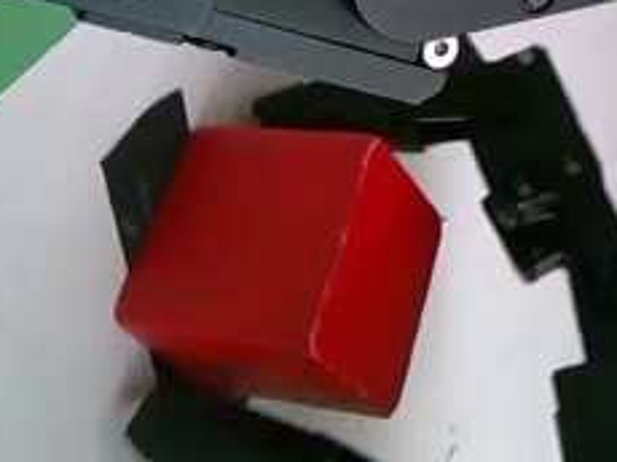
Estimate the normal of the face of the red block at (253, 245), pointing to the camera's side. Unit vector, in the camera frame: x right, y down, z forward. (-0.42, -0.38, -0.82)
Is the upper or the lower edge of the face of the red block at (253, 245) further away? The upper edge.
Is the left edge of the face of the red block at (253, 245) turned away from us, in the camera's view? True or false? True.
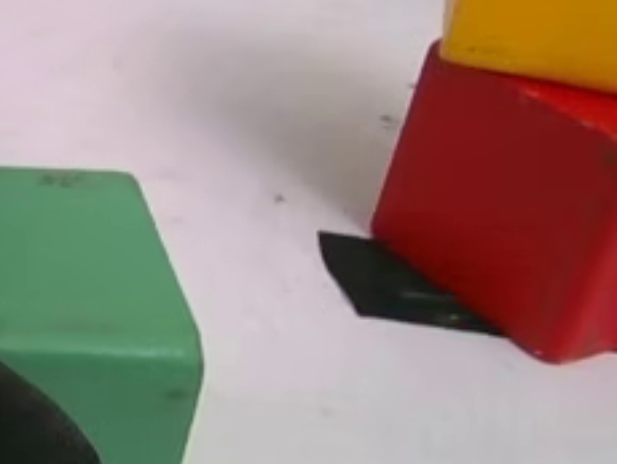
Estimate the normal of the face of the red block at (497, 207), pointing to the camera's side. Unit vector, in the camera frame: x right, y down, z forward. (-0.70, 0.26, -0.66)
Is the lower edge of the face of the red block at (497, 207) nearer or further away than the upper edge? Further away.
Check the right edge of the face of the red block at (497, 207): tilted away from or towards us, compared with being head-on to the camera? Towards us.
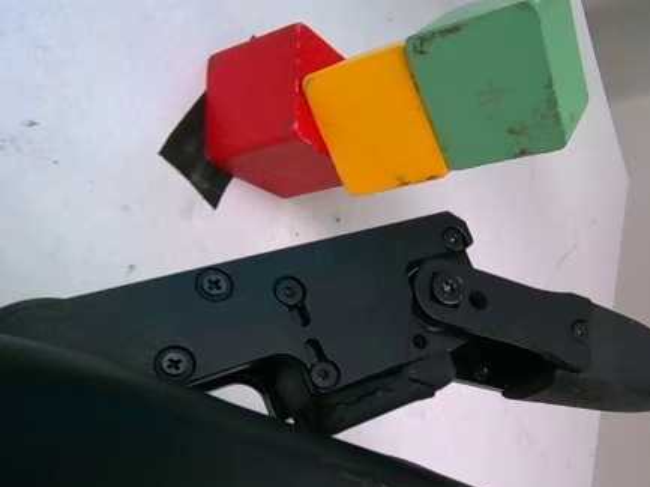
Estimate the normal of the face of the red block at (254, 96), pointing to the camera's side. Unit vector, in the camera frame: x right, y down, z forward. (-0.66, -0.22, -0.72)
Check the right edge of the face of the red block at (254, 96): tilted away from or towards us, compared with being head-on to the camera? Towards us.
